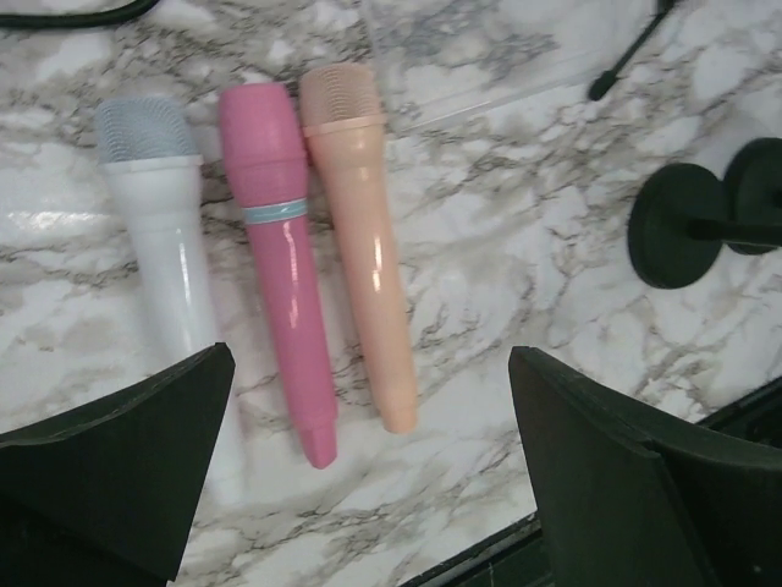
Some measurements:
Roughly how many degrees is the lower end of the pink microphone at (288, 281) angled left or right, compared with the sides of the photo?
right by 12 degrees

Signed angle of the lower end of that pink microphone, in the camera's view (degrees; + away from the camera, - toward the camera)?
18

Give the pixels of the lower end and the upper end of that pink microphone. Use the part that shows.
(327, 466) and (246, 84)

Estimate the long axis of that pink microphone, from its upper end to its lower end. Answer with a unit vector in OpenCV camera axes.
x=0.13, y=0.94, z=0.33

